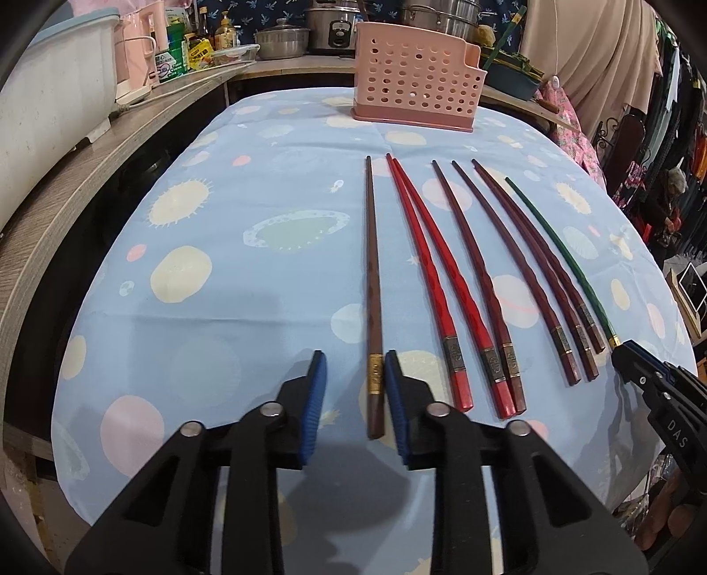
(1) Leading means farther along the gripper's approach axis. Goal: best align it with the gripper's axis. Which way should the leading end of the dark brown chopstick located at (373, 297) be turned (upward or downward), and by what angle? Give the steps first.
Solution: Ends: upper (367, 155); lower (376, 438)
Axis, lower to upper (right, down, forward): (0.02, -0.81, 0.58)
Fingers: (-0.01, -0.27, 0.96)
Result: Turn it 39° downward.
